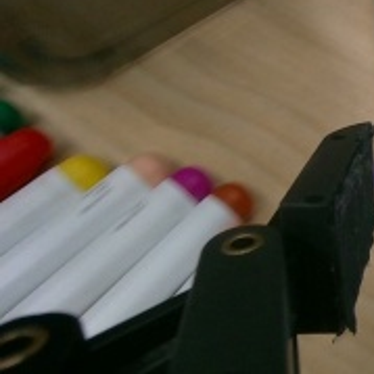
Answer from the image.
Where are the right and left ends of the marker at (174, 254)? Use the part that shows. (243, 188) and (88, 336)
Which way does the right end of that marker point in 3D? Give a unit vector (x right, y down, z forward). (0.70, -0.71, 0.03)
